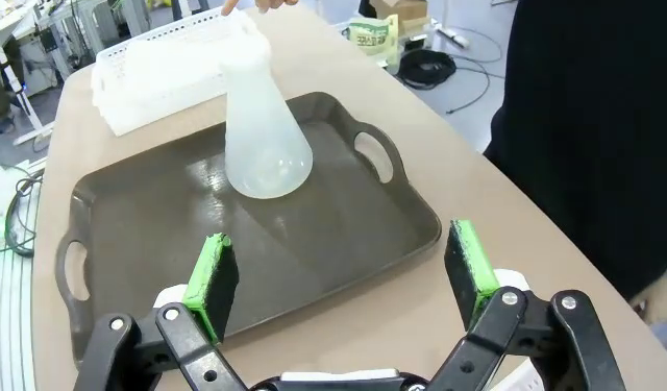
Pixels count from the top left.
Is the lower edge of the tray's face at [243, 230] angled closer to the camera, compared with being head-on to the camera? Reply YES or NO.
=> YES
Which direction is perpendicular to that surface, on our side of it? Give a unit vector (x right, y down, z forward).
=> (-0.07, -0.63, -0.77)
